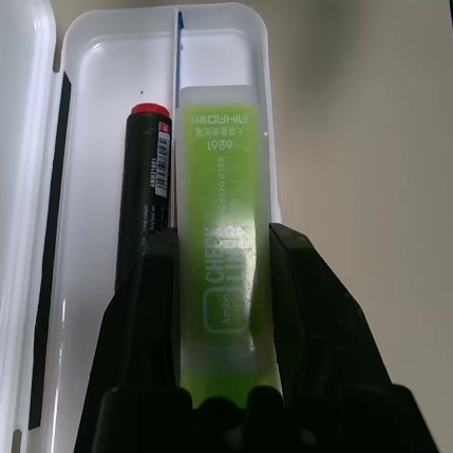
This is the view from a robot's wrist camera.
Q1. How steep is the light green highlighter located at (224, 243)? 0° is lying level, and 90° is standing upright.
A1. 4 degrees

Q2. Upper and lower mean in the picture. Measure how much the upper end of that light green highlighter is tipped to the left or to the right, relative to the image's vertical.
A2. left by 2 degrees

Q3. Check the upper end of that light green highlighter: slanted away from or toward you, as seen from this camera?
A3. away

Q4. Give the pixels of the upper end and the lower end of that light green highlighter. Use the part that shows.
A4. (219, 85) and (229, 406)

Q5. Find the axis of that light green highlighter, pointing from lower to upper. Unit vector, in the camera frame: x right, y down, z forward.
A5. [-0.03, -0.98, 0.19]

